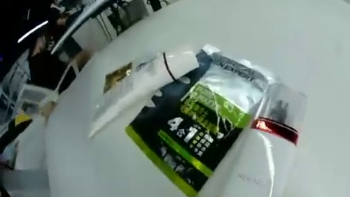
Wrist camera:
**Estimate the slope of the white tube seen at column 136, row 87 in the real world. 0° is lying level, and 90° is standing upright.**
3°

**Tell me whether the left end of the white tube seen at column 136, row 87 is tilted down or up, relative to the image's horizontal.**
Down

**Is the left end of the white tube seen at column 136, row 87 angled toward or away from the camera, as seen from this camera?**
Away

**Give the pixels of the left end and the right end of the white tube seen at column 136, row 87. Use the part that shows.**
column 85, row 130 and column 194, row 53

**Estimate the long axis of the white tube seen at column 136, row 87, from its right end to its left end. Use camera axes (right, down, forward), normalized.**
x=-0.87, y=0.48, z=0.14

